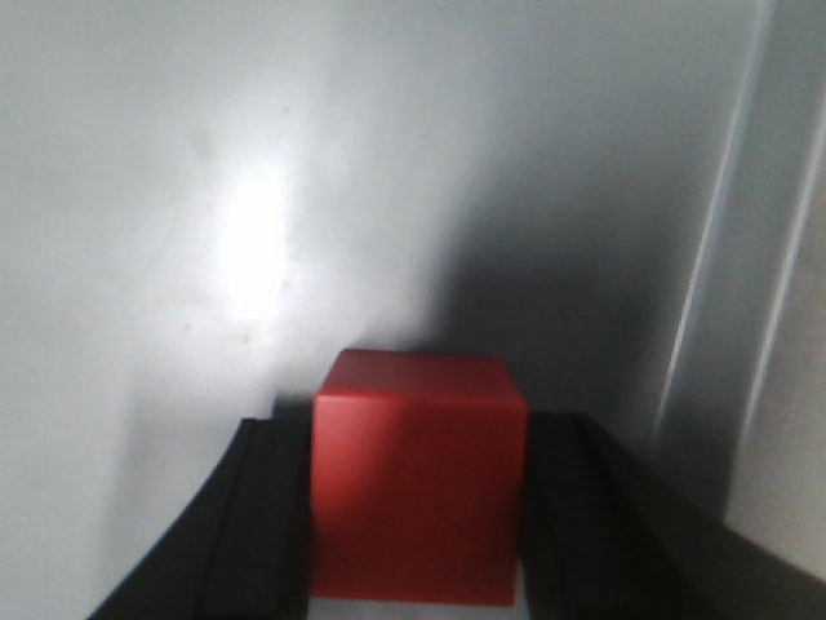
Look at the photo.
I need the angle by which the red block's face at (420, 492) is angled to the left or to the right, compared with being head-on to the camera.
2° to the right
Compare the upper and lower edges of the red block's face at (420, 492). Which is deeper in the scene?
the lower edge
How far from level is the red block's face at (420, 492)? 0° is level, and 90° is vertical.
3°
